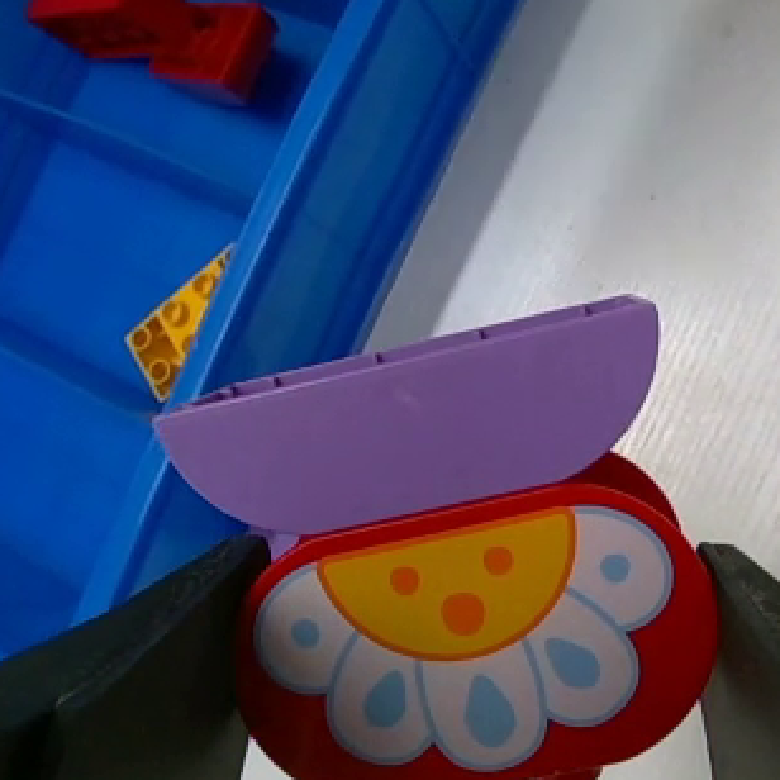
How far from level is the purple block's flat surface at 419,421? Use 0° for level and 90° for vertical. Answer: 26°
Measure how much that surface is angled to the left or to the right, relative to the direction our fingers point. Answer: 0°
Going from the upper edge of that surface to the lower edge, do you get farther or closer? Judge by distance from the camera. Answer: Farther
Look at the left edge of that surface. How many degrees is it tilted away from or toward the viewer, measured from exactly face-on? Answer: 6° away
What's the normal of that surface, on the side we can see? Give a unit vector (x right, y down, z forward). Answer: (-0.13, 0.16, -0.98)
